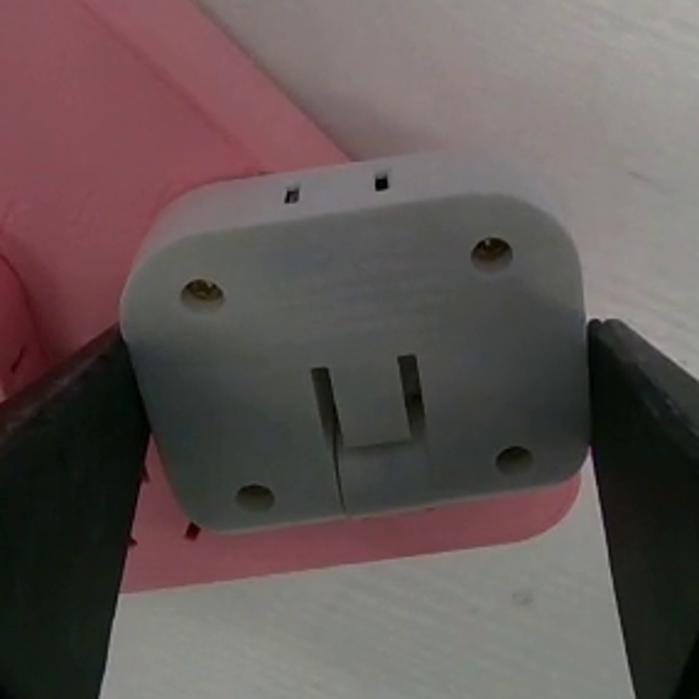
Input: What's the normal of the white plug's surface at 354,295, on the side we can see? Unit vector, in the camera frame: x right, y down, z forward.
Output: (-0.04, 0.51, -0.86)
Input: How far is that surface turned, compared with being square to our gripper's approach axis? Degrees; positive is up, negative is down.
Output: 28
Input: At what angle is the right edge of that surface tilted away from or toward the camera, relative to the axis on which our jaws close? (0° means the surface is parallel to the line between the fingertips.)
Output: 1° away.
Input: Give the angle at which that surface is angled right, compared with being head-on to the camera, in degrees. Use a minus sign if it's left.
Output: -3
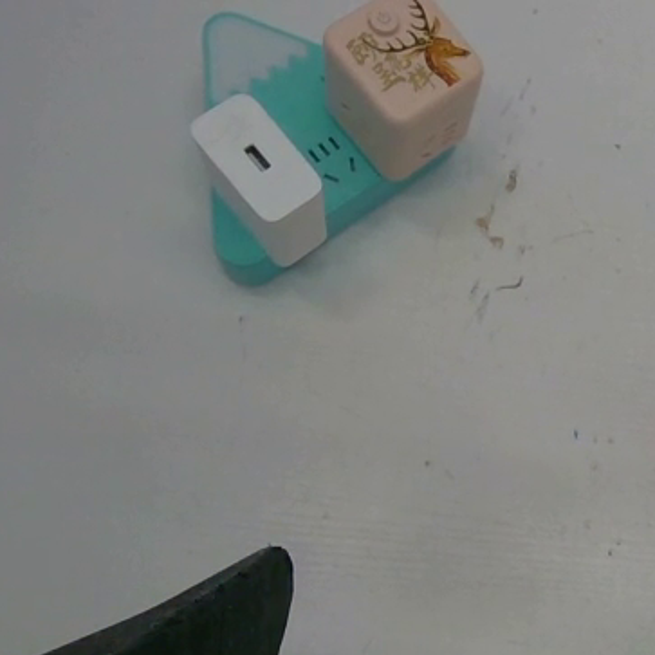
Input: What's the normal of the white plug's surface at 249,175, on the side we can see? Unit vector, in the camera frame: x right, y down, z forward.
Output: (-0.07, -0.25, -0.97)
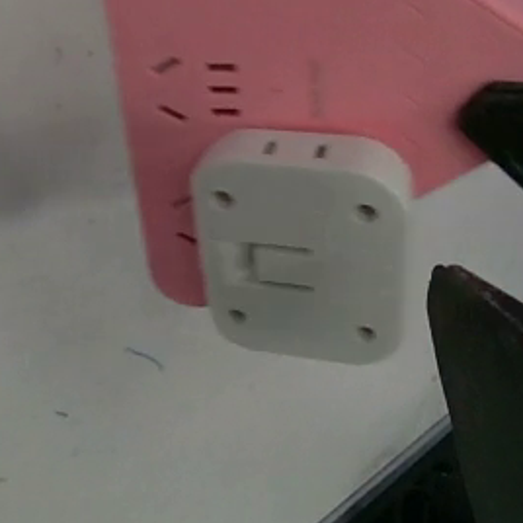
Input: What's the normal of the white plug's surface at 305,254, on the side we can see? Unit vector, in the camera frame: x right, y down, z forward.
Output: (-0.32, 0.54, -0.78)
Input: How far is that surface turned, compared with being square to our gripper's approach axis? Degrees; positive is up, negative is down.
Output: 21
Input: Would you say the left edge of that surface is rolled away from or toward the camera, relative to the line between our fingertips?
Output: Away.
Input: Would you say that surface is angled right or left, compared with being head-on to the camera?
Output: Left.
